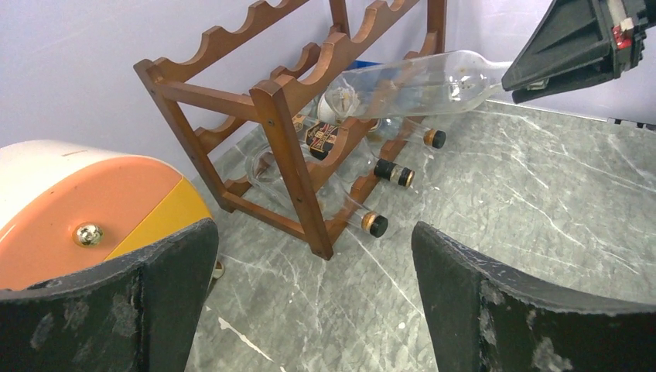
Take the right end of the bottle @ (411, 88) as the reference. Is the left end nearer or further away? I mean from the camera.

Further away.

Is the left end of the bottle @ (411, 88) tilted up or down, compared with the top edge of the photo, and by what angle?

Down by 8 deg.

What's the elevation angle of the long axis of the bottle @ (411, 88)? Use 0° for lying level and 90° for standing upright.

16 deg.

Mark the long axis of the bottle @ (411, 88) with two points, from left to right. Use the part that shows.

(324, 100) and (510, 75)

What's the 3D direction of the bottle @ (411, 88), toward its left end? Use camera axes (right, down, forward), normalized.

x=-0.75, y=-0.07, z=0.66

